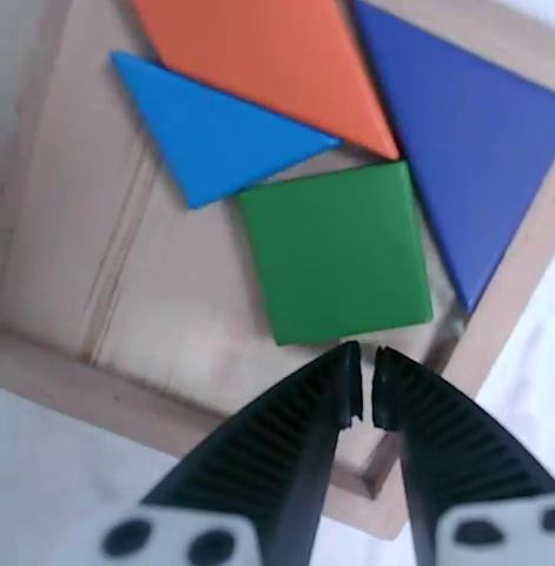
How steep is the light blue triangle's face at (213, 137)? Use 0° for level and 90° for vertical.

2°.

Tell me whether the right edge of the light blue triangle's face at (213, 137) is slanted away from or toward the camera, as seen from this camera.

Toward the camera.

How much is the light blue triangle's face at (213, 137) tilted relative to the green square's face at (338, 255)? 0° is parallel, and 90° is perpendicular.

2°.

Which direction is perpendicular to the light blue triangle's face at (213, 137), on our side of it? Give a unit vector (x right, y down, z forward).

x=-0.25, y=0.33, z=-0.91

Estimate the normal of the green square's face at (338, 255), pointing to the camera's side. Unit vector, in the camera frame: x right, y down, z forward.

x=-0.24, y=0.30, z=-0.92

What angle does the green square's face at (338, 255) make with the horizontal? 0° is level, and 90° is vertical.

1°.

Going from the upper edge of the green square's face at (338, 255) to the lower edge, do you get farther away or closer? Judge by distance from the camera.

Farther away.

